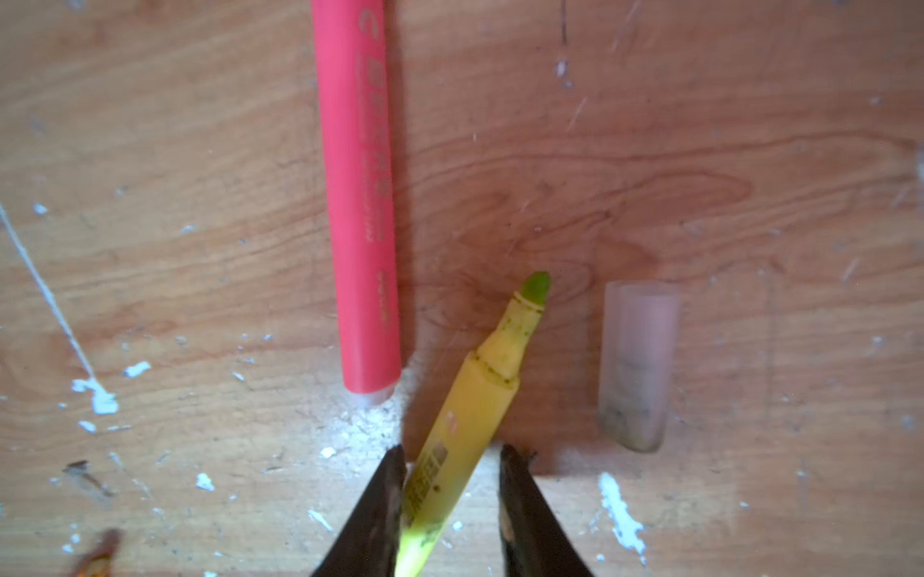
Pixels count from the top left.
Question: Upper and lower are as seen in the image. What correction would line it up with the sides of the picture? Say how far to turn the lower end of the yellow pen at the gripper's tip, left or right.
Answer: Turn it 26 degrees right

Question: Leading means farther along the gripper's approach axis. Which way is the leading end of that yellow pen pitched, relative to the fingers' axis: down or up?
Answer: Up

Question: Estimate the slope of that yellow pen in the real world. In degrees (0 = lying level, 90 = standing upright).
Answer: 9 degrees

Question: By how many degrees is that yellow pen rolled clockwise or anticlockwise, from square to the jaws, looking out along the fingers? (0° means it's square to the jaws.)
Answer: 27 degrees clockwise

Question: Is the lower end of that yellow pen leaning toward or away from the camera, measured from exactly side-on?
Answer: Away from the camera

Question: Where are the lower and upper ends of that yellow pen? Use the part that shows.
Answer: <393, 574> and <542, 270>

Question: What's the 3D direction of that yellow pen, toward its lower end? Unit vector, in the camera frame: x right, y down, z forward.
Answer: (-0.44, 0.89, 0.13)

